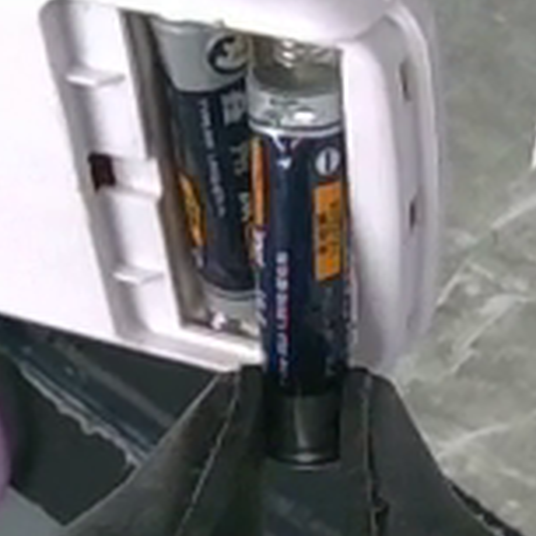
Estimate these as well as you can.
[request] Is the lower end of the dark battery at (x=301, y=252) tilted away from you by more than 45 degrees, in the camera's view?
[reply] No
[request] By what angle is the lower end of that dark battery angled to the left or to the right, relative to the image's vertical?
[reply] 3 degrees to the right
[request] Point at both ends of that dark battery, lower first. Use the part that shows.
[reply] (x=311, y=464) and (x=291, y=42)
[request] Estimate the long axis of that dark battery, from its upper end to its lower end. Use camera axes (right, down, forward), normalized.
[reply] (0.05, 0.89, 0.46)
